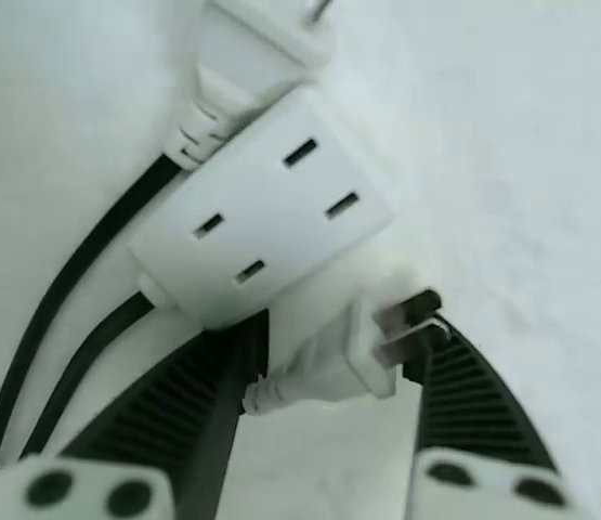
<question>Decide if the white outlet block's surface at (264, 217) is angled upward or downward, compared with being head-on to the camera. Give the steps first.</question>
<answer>Normal (right, down, forward): [-0.05, 0.43, -0.90]
Result: downward</answer>
